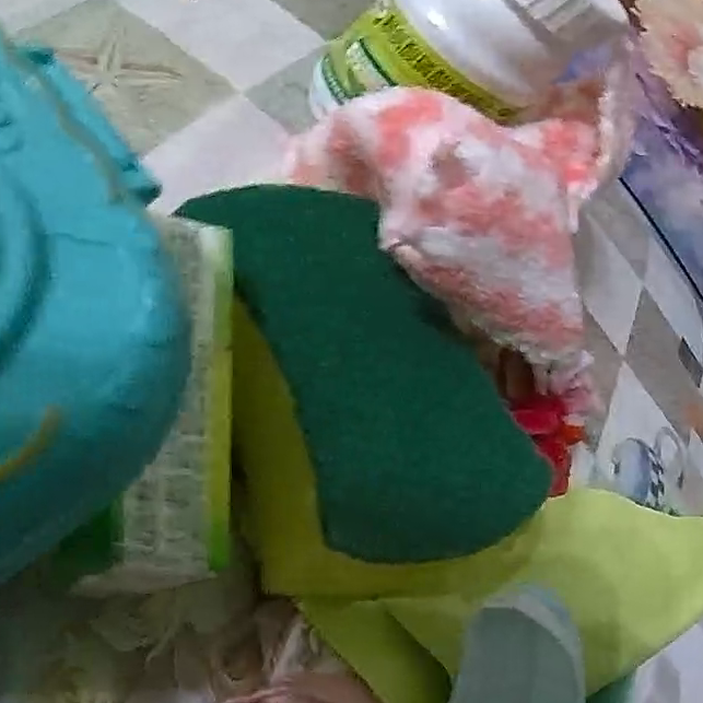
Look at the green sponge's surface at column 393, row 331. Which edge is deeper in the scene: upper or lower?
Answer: Upper.
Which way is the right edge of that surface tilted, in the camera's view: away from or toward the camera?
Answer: Away.
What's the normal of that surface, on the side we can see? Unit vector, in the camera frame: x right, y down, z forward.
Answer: (0.47, -0.45, -0.76)
